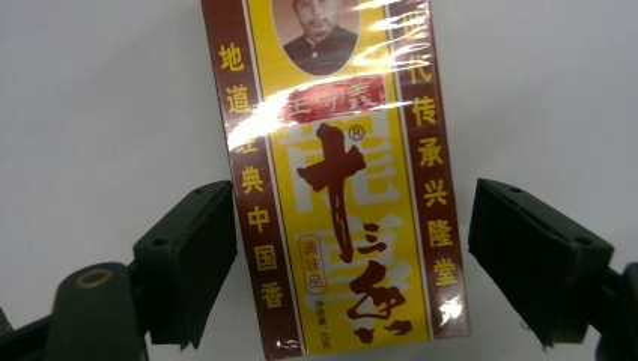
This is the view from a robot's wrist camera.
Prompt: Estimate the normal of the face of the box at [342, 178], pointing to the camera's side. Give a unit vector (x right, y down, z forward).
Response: x=-0.06, y=0.07, z=-1.00

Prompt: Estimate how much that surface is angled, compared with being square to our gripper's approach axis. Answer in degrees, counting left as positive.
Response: 3

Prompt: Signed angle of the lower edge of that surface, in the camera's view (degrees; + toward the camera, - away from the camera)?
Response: -3

